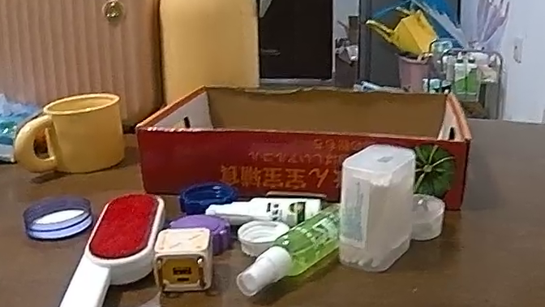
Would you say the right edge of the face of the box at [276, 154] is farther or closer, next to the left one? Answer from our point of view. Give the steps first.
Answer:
Normal (right, down, forward): [-0.20, 0.34, -0.92]
Result: Closer.
